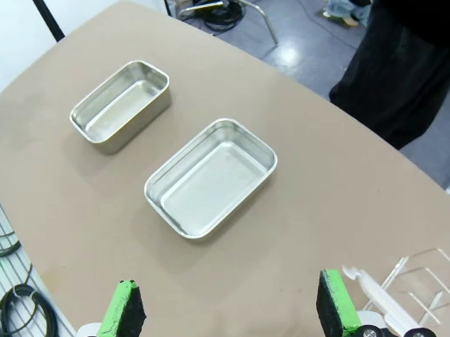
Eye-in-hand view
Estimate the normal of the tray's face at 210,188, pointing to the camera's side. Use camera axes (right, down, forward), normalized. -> [-0.09, -0.48, -0.87]
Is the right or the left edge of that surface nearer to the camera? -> right
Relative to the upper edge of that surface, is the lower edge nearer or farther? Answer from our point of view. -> nearer
